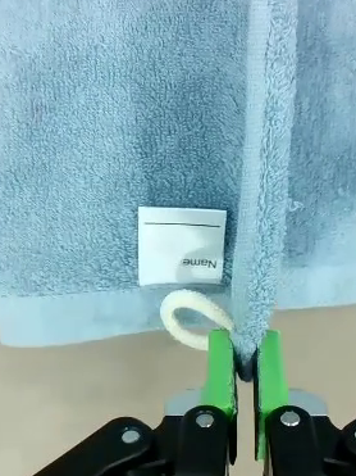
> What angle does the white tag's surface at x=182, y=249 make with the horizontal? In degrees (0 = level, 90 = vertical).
1 degree
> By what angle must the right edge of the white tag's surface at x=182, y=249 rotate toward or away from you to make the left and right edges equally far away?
0 degrees
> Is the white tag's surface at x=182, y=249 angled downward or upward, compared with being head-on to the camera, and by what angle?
20 degrees down
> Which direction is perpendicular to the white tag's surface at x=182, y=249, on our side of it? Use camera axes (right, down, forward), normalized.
(-0.02, 0.33, -0.95)
